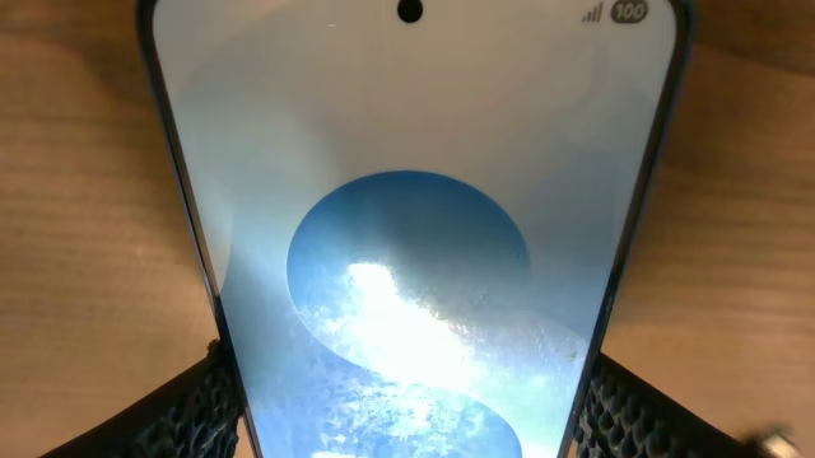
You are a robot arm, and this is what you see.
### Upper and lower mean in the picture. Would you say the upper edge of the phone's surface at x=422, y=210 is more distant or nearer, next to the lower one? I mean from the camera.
Nearer.

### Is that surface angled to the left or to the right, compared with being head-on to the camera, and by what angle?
0°.

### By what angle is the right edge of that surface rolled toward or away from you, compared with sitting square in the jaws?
Toward by 2°.

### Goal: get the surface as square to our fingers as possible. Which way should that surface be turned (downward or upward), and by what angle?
0°.

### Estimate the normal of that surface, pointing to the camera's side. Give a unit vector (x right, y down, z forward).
(-0.04, 0.43, -0.90)

